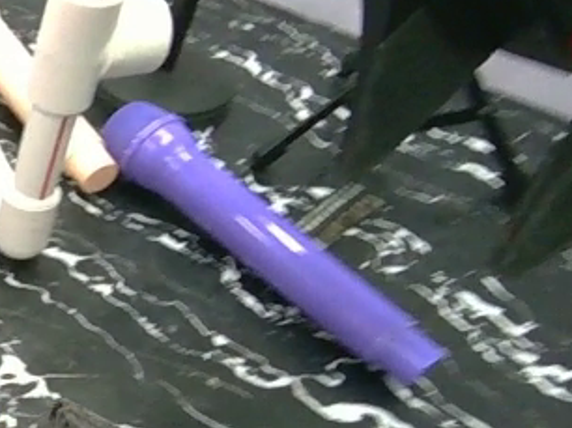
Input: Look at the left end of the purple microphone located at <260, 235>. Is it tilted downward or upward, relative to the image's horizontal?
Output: up
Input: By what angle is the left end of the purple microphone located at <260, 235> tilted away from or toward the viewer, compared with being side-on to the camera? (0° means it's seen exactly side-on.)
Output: 17 degrees away
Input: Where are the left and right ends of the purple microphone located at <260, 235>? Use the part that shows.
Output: <113, 114> and <427, 373>
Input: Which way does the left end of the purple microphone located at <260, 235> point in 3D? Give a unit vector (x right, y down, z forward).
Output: (-0.71, -0.65, 0.27)
